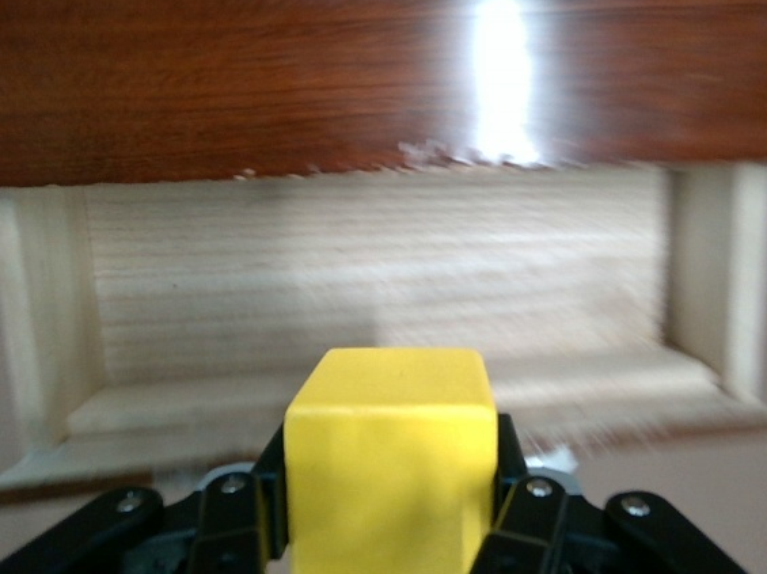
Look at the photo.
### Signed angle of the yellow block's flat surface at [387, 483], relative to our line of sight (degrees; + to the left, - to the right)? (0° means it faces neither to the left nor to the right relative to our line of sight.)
1

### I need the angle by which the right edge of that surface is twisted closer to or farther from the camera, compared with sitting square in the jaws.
3° farther.

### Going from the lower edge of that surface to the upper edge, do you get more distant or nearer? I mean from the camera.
Nearer.

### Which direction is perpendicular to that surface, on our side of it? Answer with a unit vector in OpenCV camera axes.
(-0.03, 0.16, -0.99)

